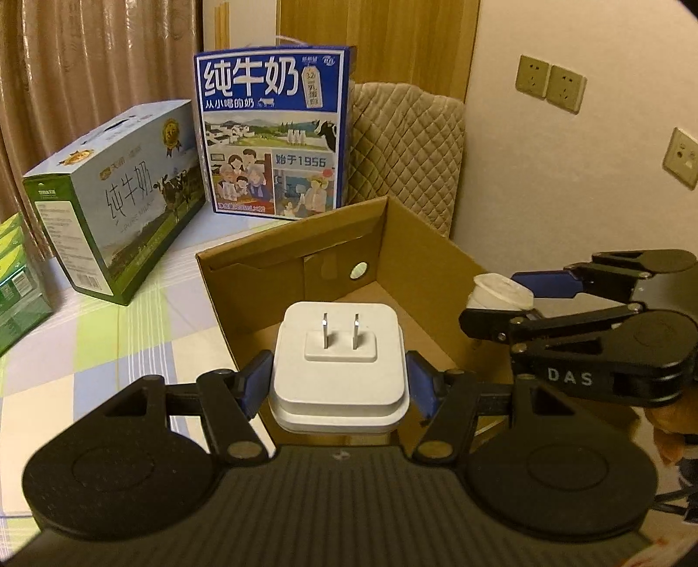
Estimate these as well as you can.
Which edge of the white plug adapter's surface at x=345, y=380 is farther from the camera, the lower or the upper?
the upper edge
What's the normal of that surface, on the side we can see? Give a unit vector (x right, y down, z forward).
x=0.02, y=-0.74, z=-0.67
